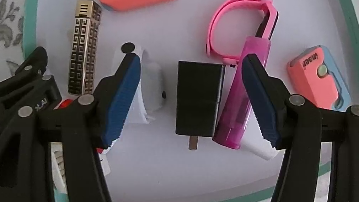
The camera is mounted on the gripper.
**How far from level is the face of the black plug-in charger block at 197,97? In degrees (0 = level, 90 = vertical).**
11 degrees

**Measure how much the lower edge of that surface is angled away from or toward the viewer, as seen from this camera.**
away by 15 degrees

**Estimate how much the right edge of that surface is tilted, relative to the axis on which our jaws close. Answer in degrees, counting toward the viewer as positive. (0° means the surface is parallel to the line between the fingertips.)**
7

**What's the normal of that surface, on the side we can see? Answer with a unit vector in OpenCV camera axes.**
[-0.17, 0.26, -0.95]

